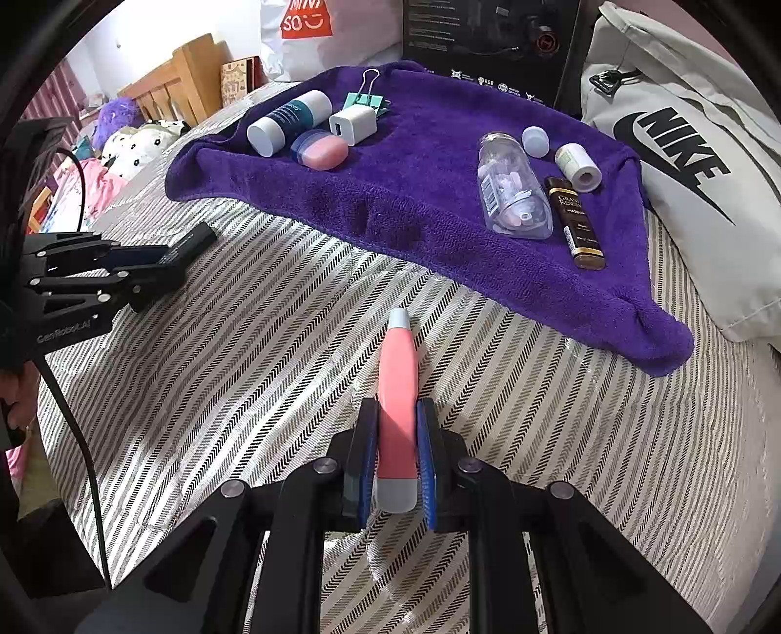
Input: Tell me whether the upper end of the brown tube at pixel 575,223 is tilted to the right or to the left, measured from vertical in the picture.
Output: to the left
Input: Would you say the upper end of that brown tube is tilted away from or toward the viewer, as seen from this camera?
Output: away from the viewer
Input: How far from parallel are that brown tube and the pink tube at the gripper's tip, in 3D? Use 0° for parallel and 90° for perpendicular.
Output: 4°
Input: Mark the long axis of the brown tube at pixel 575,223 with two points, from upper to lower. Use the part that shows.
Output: 552,176 and 594,271
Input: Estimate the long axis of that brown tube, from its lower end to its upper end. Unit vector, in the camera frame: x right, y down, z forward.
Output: x=0.04, y=-0.89, z=0.45
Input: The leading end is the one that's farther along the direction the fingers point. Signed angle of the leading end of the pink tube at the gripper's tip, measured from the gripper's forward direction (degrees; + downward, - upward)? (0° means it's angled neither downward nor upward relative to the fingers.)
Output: -47
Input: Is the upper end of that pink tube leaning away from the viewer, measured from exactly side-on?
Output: yes
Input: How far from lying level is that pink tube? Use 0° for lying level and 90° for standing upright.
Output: 2°
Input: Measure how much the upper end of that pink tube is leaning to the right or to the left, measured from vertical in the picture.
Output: to the right by 1°
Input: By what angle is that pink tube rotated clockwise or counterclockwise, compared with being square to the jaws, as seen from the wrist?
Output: clockwise by 1°
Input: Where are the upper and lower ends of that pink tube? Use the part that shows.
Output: 398,307 and 396,513
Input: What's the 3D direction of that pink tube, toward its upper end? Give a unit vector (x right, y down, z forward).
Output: x=0.02, y=-0.86, z=0.51
